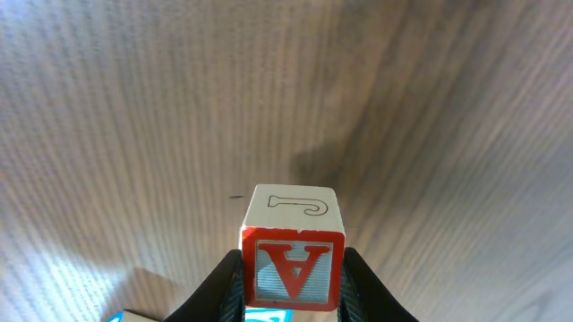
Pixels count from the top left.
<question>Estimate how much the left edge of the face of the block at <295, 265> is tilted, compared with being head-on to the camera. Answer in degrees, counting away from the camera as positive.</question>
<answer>-3</answer>
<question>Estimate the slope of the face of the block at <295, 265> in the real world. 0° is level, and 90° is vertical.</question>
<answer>21°.</answer>
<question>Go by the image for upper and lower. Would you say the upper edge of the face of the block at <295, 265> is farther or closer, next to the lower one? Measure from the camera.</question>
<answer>Closer.</answer>
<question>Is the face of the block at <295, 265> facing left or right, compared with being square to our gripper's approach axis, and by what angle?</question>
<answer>1° right.</answer>
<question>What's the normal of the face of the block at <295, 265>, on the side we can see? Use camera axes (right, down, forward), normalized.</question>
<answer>[0.01, 0.29, -0.96]</answer>
